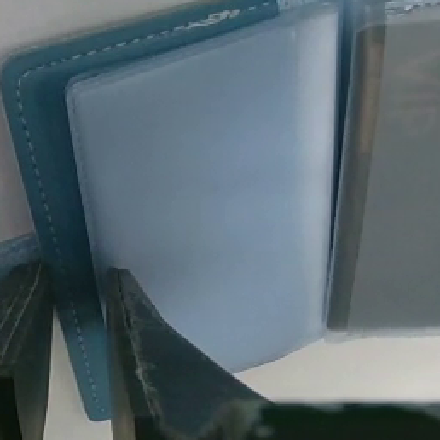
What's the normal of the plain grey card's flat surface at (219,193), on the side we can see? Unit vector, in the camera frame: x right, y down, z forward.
x=0.44, y=0.50, z=-0.75

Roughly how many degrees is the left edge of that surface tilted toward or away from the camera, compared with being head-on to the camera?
30° toward

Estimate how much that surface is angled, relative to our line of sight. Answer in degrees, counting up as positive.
-31

